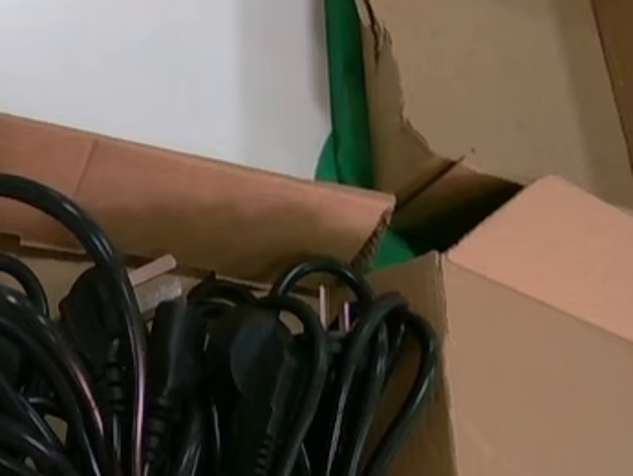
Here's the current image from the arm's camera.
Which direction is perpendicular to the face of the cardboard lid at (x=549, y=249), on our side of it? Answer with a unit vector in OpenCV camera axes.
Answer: (0.46, 0.41, -0.79)
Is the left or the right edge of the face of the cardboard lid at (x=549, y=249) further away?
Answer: Right
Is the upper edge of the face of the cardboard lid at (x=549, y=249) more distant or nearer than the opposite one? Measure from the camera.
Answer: Nearer
